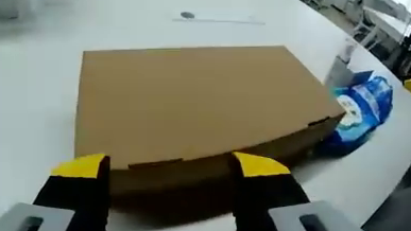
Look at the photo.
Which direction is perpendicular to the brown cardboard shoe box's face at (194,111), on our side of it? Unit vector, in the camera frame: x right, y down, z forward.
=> (0.20, -0.65, -0.73)
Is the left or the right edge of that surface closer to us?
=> Left
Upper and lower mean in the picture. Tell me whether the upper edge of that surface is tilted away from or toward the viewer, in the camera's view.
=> Away
